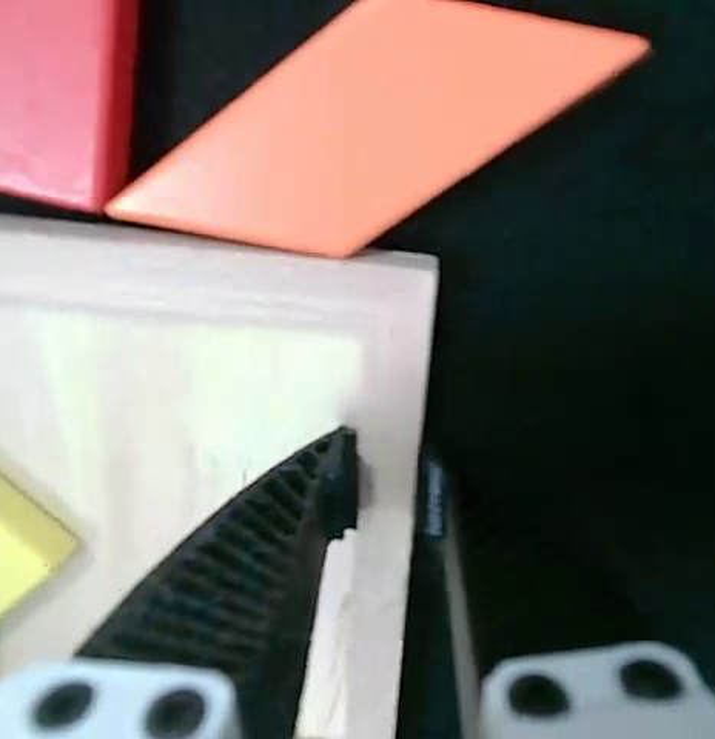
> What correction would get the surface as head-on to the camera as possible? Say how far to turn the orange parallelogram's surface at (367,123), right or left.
Turn it right by 6°
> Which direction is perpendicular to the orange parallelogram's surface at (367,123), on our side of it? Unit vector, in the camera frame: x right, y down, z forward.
x=-0.12, y=0.42, z=-0.90
